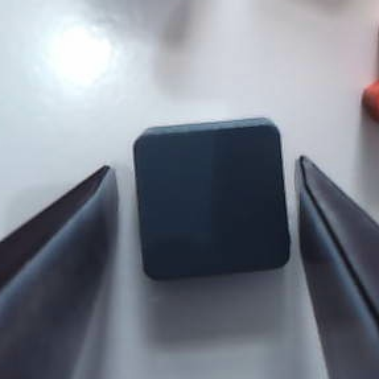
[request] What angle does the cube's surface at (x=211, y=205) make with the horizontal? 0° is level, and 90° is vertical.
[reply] 3°
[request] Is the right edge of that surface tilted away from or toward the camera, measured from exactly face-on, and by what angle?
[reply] 2° toward the camera
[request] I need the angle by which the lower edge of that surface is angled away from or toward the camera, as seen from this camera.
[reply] 12° away from the camera
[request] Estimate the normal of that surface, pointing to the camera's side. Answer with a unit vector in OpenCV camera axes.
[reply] x=-0.07, y=0.18, z=-0.98
